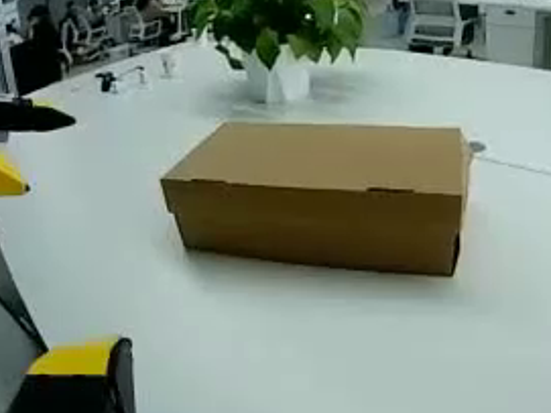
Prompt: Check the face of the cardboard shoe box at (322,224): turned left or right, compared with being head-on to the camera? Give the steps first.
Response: Normal (right, down, forward): [-0.36, 0.55, -0.75]
Result: left

